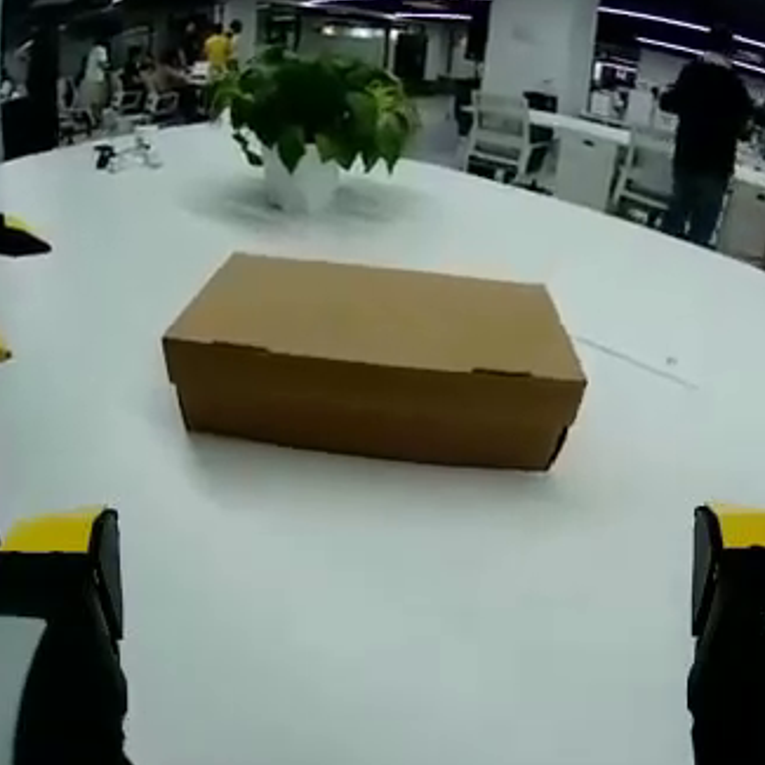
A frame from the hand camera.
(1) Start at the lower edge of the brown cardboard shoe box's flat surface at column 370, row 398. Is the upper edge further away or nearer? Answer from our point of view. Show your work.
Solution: Normal (right, down, forward): x=-0.09, y=0.62, z=-0.78
Result: Nearer.
